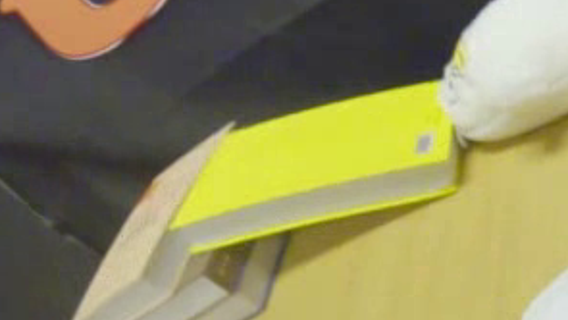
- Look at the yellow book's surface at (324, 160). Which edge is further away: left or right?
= left
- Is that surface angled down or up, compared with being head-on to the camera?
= up
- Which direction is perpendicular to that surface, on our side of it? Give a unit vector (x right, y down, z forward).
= [-0.36, -0.79, -0.49]
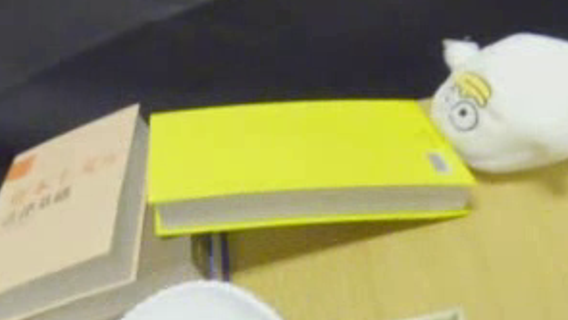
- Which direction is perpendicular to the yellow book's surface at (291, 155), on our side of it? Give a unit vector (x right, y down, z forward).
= [0.04, -0.84, -0.54]
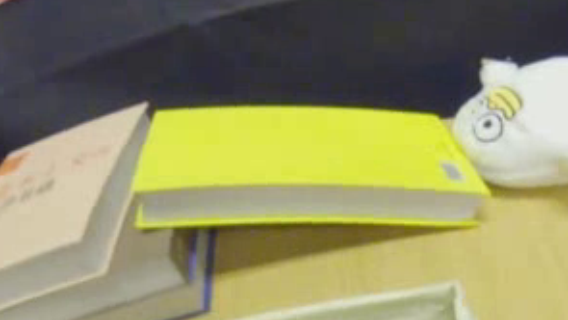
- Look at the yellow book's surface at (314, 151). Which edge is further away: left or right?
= right
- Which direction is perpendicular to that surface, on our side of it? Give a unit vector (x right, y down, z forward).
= [0.12, -0.87, -0.48]
